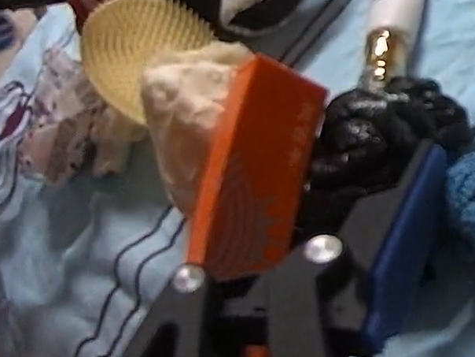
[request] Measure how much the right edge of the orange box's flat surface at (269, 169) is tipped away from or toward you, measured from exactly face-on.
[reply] 12° away
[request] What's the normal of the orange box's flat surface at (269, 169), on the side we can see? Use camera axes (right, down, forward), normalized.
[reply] x=0.14, y=0.03, z=-0.99
